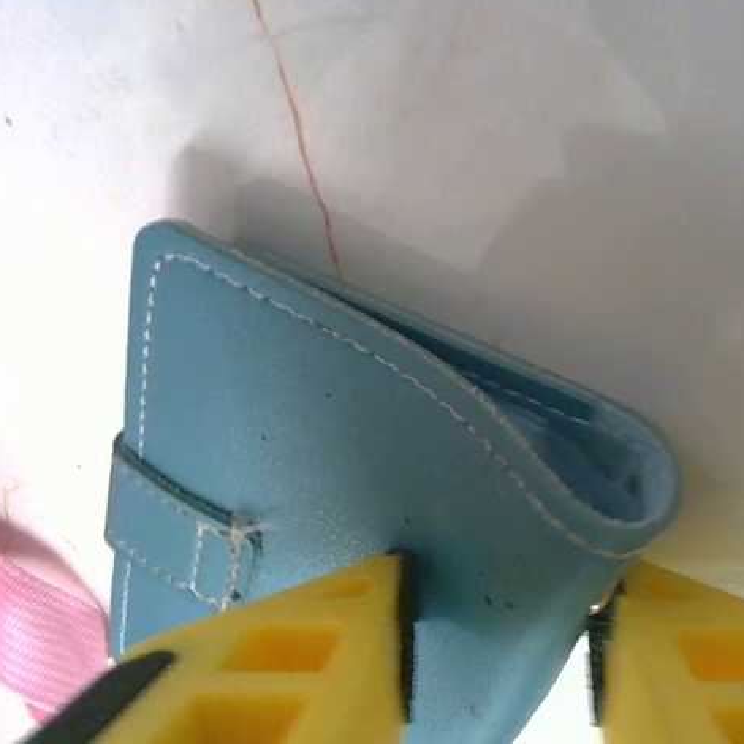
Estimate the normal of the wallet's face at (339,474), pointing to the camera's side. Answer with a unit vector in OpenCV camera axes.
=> x=-0.53, y=0.35, z=-0.77
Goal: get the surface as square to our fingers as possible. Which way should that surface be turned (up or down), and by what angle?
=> Turn it 5 degrees down
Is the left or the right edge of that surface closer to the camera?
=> The right edge
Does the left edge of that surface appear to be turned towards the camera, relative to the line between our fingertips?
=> No
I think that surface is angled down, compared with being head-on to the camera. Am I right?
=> Yes
